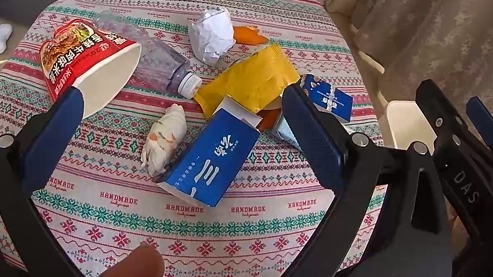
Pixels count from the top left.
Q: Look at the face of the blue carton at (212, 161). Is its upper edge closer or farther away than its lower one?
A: farther away
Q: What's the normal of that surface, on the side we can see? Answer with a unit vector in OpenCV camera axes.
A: (0.34, -0.31, -0.89)
